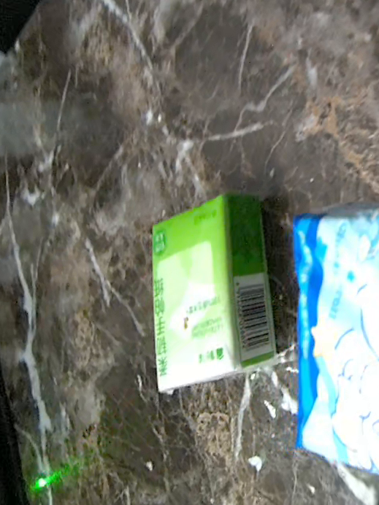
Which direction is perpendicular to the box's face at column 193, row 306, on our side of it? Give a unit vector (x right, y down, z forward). [-0.83, 0.03, -0.56]
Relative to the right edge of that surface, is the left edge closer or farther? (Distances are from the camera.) Farther
